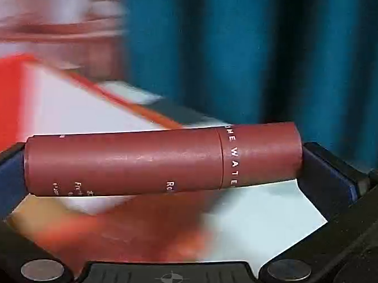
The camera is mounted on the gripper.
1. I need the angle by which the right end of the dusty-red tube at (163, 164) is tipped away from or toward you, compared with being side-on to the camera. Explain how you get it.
Ends: right (302, 150); left (23, 168)
Axis, left to right (right, down, forward): (0.99, -0.07, 0.12)
Result: 4° away.
